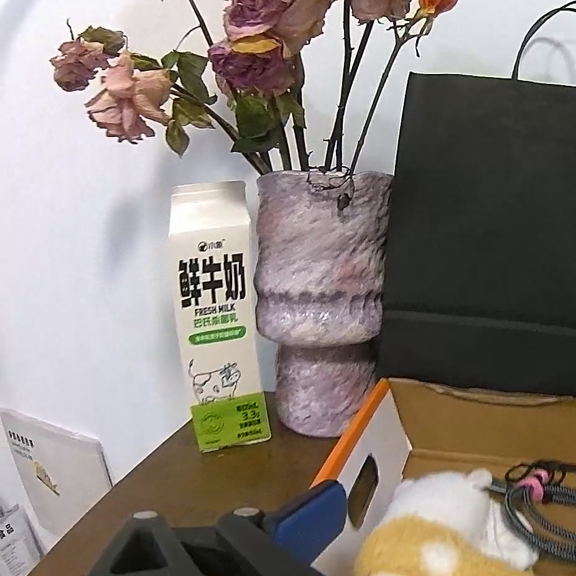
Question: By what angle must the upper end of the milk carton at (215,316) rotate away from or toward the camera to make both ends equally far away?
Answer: turn it away from the camera by 12 deg

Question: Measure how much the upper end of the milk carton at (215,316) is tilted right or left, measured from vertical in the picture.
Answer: left by 5 deg

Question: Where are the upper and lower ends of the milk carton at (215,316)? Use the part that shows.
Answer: (210,183) and (234,448)

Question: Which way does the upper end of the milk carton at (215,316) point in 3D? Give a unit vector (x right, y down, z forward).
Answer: [-0.06, -0.99, -0.15]

